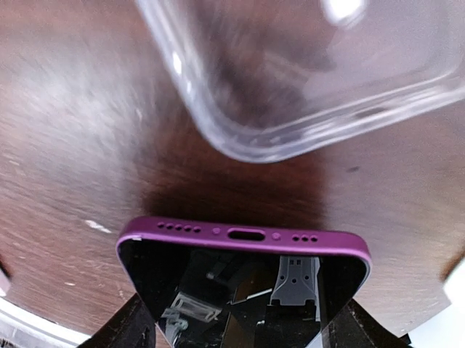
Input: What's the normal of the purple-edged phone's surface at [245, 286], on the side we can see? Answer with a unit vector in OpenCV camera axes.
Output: x=-0.09, y=0.51, z=-0.85
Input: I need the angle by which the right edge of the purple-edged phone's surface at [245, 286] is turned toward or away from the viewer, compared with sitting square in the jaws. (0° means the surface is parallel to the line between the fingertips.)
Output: Toward by 5°
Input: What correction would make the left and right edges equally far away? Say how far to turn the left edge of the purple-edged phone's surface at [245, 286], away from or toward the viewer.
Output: Turn it toward the viewer by 6°
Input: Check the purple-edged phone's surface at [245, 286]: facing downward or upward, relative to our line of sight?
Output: Down
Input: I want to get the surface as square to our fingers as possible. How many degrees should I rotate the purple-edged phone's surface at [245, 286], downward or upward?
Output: Turn it up by 7°
